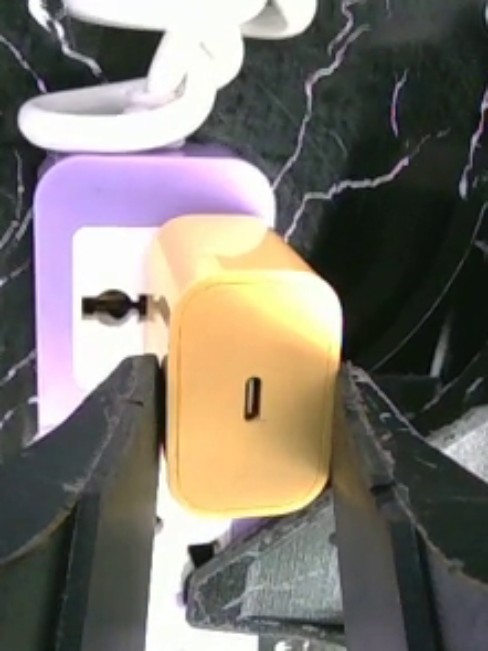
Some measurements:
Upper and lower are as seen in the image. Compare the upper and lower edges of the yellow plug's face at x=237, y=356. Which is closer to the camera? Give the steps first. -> Normal (right, down, forward): x=0.18, y=0.30, z=-0.94
Result: Upper.
